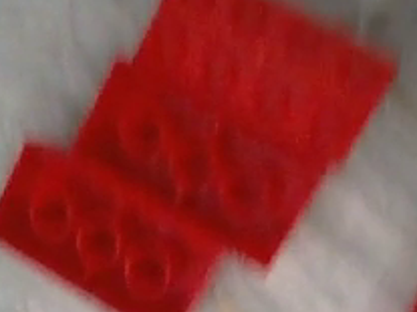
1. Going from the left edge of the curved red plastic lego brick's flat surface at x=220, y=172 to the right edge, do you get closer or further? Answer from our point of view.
closer
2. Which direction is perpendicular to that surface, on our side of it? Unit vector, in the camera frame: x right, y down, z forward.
(-0.26, 0.01, -0.97)
